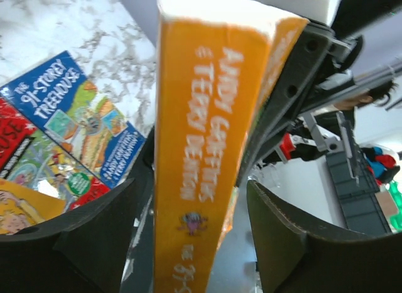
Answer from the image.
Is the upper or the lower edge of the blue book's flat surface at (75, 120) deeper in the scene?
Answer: Upper.
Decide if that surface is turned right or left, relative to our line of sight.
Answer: Right.
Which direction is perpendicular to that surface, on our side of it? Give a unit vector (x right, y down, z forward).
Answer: (0.81, -0.32, -0.49)
